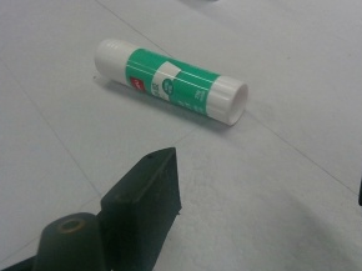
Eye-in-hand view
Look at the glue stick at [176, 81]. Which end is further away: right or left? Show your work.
Ends: left [96, 52]; right [244, 106]
Axis, right to left (right, down, forward): (-0.83, -0.35, 0.44)
Result: Left
